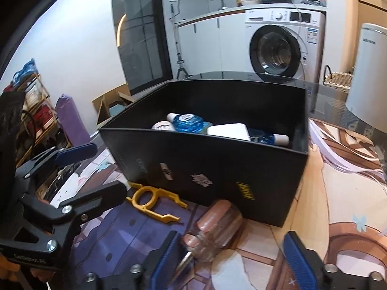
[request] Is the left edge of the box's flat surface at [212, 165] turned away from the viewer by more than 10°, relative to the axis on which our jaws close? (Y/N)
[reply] Y
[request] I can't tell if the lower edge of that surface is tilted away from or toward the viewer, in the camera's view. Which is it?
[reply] away from the viewer
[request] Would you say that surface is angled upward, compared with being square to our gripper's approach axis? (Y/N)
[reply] N
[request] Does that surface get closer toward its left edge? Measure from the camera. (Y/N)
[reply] N
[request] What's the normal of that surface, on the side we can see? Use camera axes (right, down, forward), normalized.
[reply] (-0.49, 0.57, -0.67)
